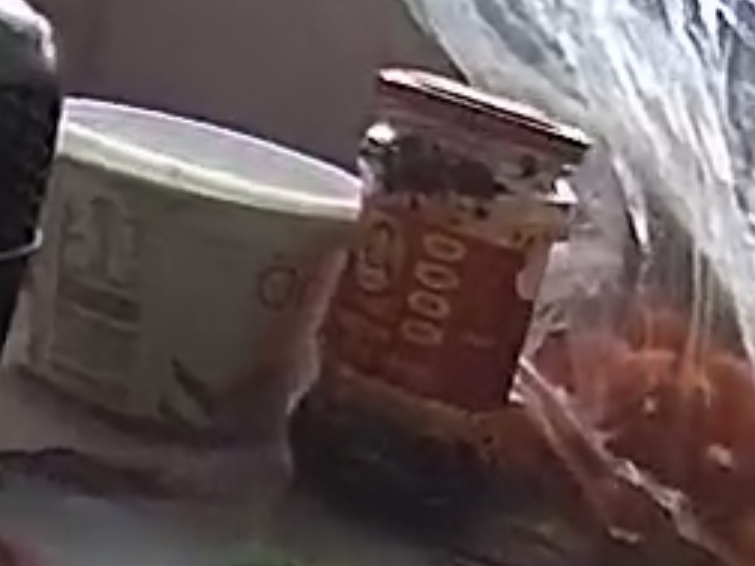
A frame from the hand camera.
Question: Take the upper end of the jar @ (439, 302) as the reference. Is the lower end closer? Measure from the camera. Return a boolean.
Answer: false

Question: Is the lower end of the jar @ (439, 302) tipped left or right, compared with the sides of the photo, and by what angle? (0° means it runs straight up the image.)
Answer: left by 14°

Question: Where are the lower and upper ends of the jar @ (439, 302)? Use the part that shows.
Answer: (385, 514) and (487, 90)

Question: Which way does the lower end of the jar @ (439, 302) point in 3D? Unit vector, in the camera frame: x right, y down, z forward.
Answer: [-0.25, 0.95, 0.19]

